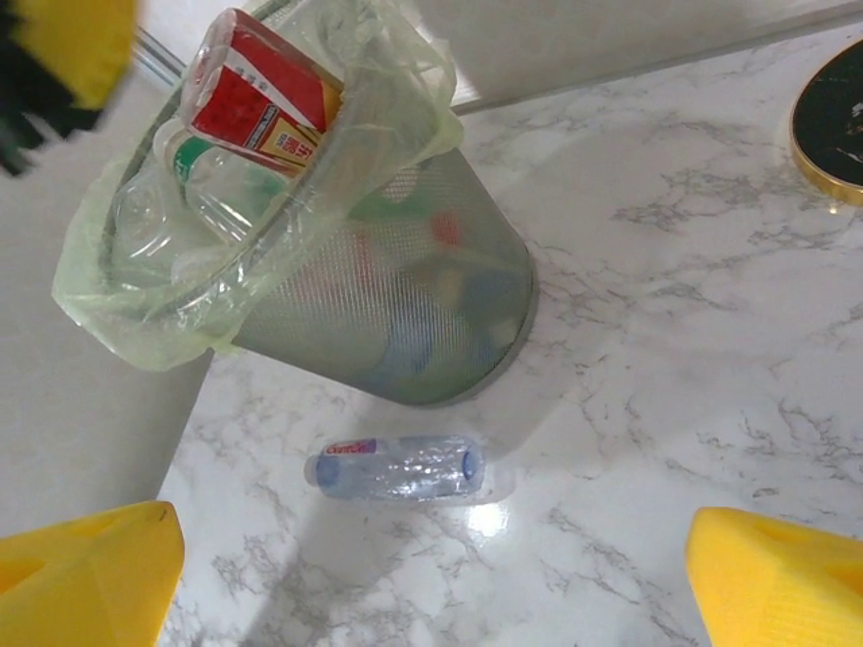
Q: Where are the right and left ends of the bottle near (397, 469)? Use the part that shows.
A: (485, 467) and (308, 472)
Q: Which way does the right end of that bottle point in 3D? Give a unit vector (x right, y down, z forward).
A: [0.86, -0.16, -0.48]
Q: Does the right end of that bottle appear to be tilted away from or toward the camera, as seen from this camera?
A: toward
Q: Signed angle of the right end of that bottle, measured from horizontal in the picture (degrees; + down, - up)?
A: -2
